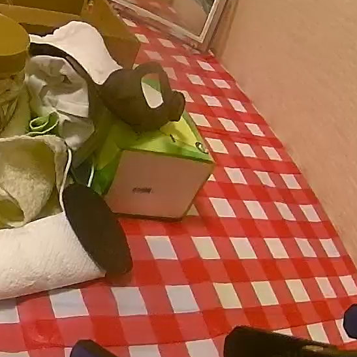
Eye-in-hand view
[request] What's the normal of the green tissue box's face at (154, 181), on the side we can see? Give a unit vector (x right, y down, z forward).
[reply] (0.33, 0.68, -0.66)
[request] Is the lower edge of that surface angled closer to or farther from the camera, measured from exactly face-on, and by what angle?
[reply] 46 degrees farther
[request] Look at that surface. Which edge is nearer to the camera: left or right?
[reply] Left
